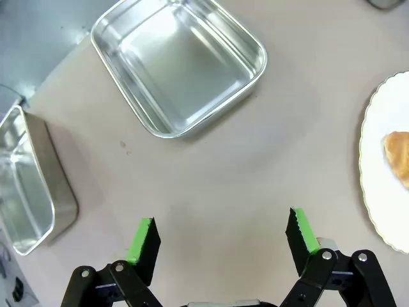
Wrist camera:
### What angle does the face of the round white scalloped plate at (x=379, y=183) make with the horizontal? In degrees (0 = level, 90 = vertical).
5°.

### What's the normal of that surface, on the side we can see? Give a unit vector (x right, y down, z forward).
(-0.08, -0.12, -0.99)

